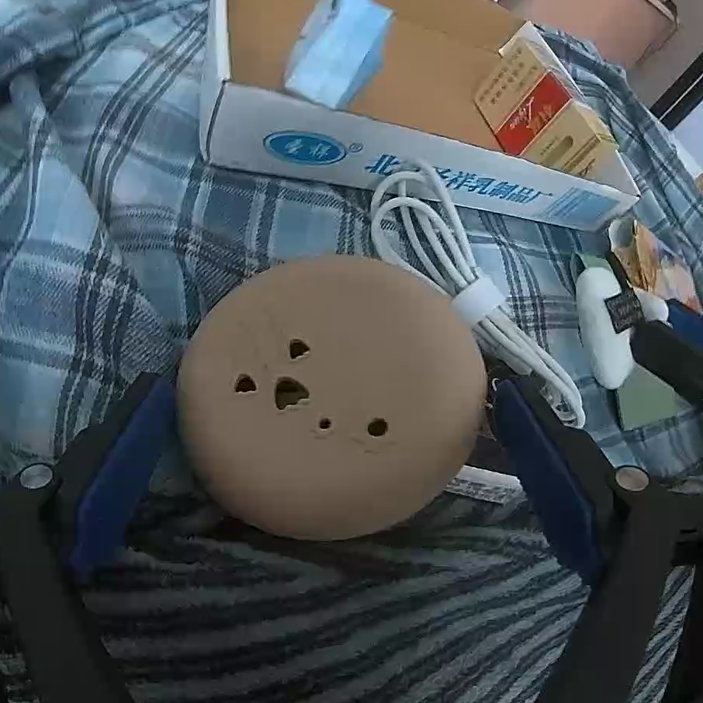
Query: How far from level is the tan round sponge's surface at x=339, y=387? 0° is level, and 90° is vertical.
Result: 22 degrees
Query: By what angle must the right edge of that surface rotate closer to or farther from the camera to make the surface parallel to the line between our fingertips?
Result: turn it farther from the camera by 1 degree
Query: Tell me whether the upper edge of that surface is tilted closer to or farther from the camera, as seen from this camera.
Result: farther
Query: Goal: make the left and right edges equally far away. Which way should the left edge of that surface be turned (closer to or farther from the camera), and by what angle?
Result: 0 degrees
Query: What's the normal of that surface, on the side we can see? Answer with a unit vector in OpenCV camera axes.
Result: (0.02, -0.41, -0.91)
